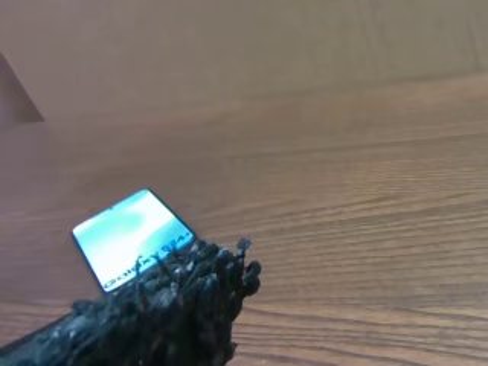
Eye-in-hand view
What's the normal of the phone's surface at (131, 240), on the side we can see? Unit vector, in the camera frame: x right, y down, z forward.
x=-0.42, y=-0.79, z=-0.44
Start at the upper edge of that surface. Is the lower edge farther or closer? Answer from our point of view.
closer
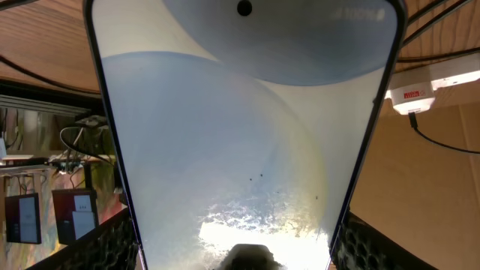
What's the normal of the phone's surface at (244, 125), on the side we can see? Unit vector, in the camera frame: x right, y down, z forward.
x=-0.02, y=0.42, z=-0.91
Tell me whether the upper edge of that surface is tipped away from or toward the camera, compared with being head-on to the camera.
toward
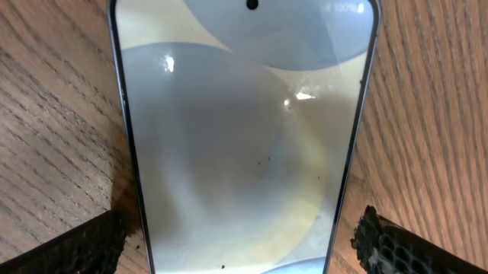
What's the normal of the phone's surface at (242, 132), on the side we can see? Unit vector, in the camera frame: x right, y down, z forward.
x=0.10, y=0.39, z=-0.92
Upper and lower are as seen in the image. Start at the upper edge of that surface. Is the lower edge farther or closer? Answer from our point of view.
farther
